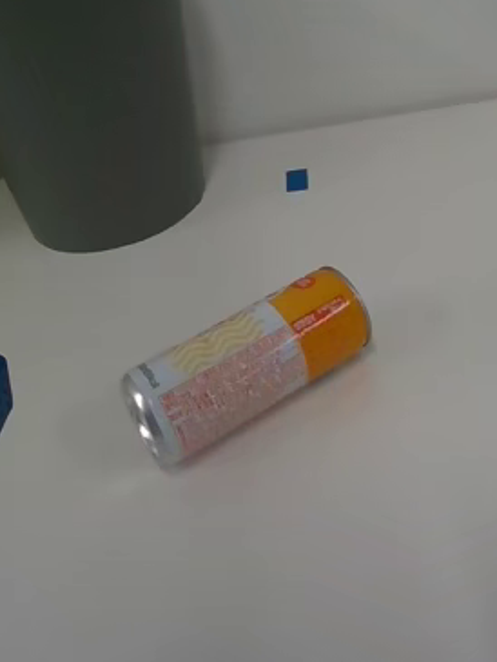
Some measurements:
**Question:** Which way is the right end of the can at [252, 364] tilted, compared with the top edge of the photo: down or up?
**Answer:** Up.

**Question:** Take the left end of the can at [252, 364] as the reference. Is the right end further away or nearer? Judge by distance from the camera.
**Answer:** Further away.

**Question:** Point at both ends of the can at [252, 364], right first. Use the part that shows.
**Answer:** [361, 299] and [138, 432]

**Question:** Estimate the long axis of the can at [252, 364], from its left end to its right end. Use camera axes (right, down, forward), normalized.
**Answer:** (0.83, -0.46, 0.31)

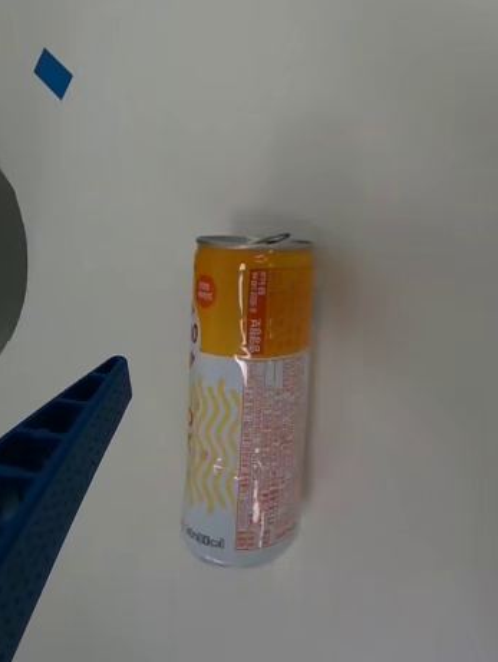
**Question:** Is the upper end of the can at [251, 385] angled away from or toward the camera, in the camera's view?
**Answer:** Toward.

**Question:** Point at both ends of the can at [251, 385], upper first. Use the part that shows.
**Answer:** [264, 232] and [236, 565]

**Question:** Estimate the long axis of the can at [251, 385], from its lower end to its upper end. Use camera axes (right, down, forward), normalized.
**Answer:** (0.07, -0.97, -0.22)

